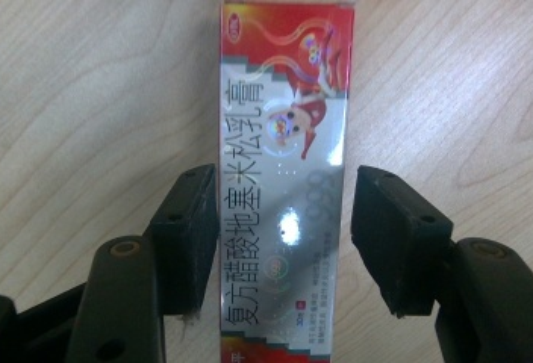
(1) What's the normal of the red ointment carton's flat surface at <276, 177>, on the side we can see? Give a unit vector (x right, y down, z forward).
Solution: x=0.04, y=0.19, z=-0.98
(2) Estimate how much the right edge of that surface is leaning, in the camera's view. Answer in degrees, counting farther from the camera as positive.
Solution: 4
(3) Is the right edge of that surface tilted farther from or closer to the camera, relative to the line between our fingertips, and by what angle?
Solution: 0°.
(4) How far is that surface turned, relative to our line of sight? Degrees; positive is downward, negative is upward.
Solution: 10
